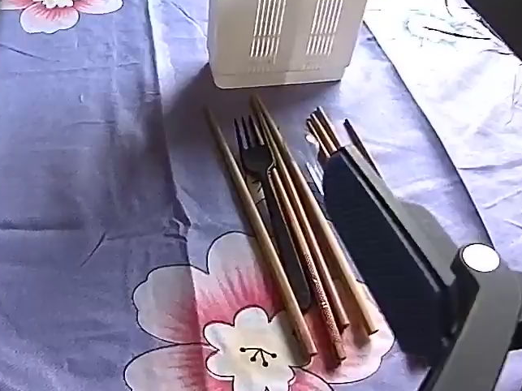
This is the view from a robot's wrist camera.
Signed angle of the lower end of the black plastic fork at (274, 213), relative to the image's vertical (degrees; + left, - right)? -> -19
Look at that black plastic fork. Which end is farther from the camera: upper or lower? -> upper
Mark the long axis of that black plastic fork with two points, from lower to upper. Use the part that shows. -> (306, 309) and (240, 118)
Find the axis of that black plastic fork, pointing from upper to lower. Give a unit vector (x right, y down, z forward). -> x=0.28, y=0.80, z=-0.53
